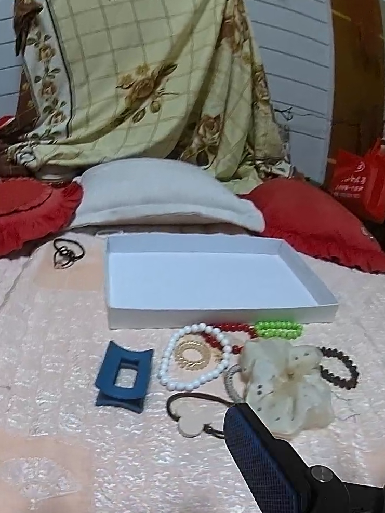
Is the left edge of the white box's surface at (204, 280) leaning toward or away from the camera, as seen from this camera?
Toward the camera.
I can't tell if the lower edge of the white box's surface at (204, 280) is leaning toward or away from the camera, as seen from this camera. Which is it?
Toward the camera.
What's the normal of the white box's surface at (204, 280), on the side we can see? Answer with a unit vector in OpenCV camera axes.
x=0.12, y=-0.88, z=-0.45
